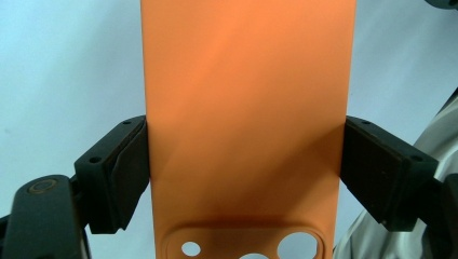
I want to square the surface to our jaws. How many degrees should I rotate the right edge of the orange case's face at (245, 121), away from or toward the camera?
Turn it toward the camera by 1 degree
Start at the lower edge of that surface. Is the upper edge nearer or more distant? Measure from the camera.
Nearer
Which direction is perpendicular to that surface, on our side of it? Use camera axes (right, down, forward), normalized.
x=0.02, y=0.18, z=-0.98
